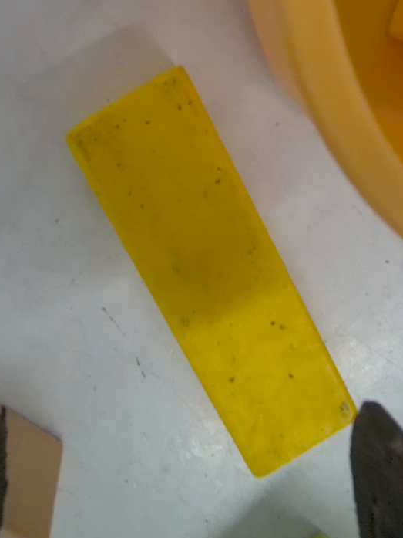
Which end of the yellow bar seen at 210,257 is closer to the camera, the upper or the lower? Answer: the upper end
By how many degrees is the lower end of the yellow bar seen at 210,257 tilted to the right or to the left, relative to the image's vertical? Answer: to the right by 26°
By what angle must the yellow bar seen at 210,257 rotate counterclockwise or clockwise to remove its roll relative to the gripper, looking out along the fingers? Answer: turn it clockwise by 27°
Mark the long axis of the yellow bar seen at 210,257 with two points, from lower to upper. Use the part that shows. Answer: 306,450 and 129,93
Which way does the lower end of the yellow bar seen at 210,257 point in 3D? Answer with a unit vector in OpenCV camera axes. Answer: [0.43, 0.79, 0.44]
